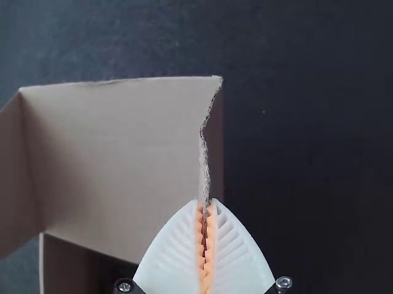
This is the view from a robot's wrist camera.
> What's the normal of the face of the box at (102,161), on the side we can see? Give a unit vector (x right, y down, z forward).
[-0.35, 0.23, -0.91]
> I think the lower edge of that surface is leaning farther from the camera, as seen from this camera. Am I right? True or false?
True.
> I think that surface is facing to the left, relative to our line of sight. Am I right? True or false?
True.
